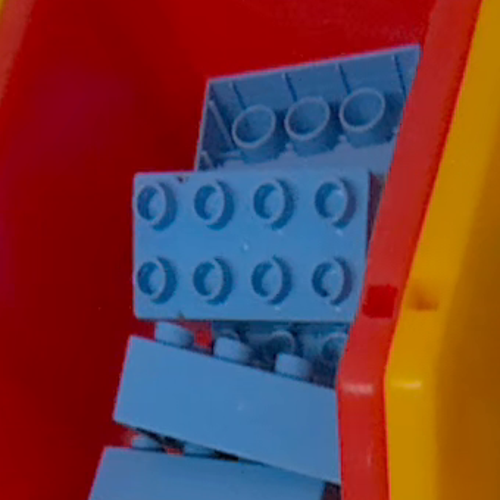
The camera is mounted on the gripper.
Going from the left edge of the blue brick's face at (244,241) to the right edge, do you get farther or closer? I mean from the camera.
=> closer
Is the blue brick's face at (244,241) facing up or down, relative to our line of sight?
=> up
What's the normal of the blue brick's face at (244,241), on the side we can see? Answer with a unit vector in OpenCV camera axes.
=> x=-0.47, y=-0.16, z=-0.87
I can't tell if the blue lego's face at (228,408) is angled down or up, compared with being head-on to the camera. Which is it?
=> up
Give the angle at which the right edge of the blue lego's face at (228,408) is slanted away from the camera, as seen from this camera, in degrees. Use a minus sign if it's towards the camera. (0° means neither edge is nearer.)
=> -22
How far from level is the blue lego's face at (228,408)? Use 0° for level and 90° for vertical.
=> 22°
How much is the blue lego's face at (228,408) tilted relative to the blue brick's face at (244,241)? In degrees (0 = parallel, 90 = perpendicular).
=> 10°
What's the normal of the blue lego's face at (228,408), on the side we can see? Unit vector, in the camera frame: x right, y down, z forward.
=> x=-0.35, y=-0.28, z=-0.89
